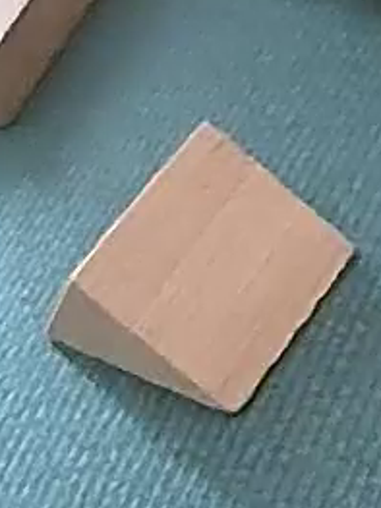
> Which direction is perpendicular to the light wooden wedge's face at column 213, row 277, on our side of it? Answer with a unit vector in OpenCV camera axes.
(0.20, -0.31, -0.93)
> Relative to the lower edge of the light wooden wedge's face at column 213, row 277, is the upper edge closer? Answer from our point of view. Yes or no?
no
